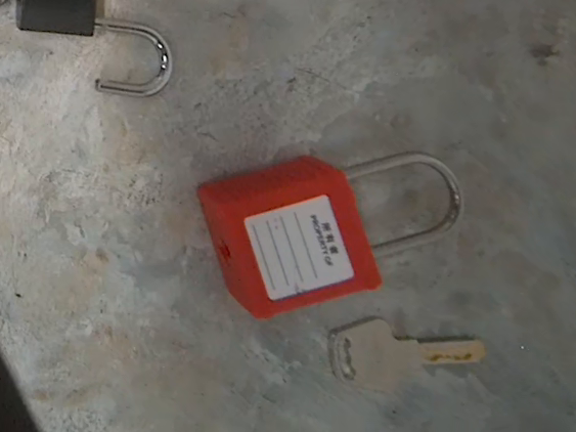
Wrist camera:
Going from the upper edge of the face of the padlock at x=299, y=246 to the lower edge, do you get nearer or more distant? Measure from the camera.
more distant
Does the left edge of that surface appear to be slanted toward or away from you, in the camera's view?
toward me
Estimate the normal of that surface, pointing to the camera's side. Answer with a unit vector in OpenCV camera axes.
(0.45, 0.28, -0.85)
